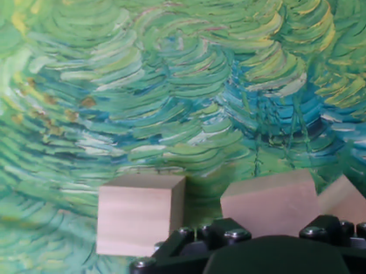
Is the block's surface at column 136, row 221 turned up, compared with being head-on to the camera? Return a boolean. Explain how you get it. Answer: Normal (right, down, forward): [-0.24, 0.09, -0.97]
Result: False
